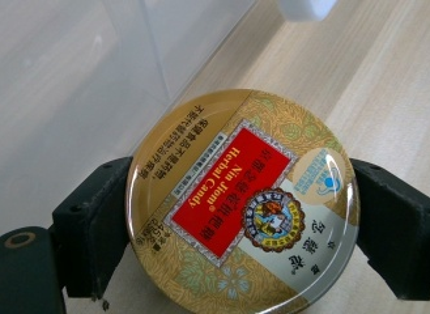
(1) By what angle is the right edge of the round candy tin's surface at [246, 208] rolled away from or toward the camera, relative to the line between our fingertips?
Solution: 1 degree toward the camera
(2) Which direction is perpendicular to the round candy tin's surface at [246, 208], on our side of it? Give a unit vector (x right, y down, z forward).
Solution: [-0.01, -0.20, -0.98]
